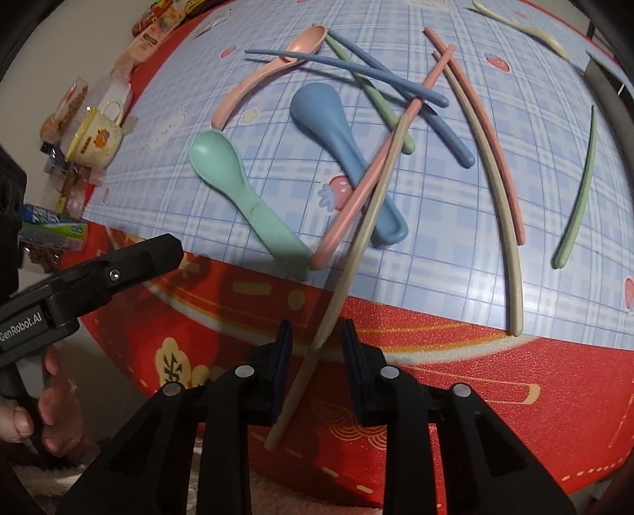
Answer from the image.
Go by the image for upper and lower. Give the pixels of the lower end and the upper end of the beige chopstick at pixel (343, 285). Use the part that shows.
(267, 449) and (406, 116)
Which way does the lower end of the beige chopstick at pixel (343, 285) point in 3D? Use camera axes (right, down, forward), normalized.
x=-0.37, y=0.93, z=0.02
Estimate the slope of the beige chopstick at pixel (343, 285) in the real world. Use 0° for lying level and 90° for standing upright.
3 degrees
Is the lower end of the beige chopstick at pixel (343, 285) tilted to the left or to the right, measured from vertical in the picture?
To the left
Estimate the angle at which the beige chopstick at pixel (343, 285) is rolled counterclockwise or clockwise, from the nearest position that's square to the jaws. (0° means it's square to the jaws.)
Clockwise by 22 degrees
